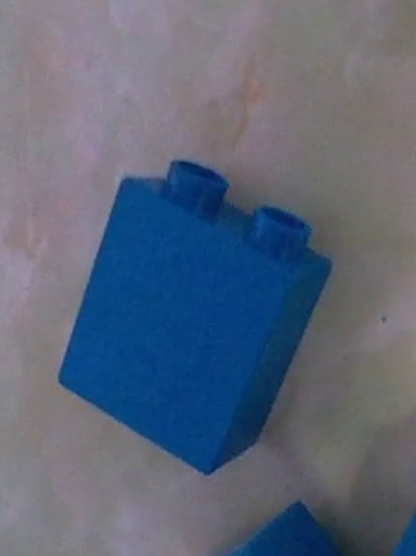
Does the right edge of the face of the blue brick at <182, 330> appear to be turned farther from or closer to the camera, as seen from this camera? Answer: Closer
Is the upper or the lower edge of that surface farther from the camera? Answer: Lower
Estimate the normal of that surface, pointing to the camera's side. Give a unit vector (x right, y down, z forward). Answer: [-0.50, 0.13, -0.86]
